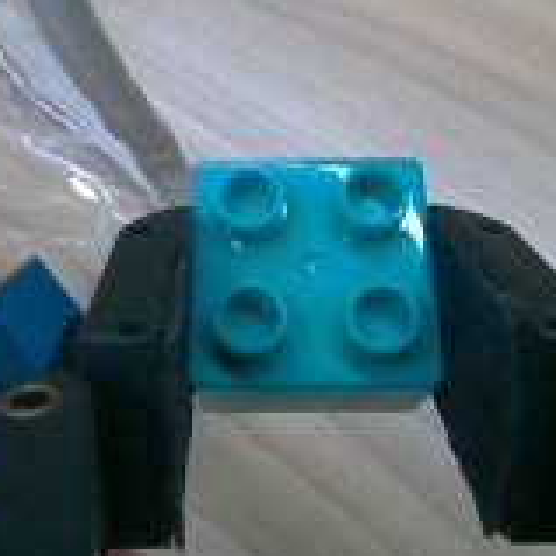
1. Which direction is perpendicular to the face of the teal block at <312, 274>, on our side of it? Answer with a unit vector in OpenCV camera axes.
x=0.01, y=-0.31, z=-0.95
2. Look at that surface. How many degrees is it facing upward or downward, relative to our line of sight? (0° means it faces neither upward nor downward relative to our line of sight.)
18 degrees up
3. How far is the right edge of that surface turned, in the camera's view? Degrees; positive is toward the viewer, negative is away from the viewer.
-3
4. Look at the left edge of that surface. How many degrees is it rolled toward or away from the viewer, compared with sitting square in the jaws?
2 degrees away
